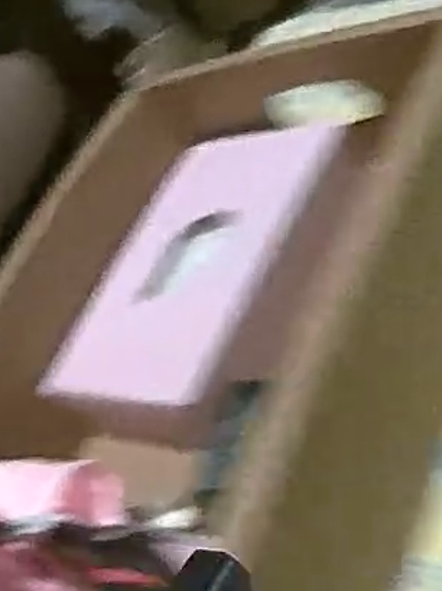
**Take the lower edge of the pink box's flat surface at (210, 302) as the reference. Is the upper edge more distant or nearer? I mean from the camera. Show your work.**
Normal (right, down, forward): x=-0.56, y=-0.61, z=-0.56
Result: more distant

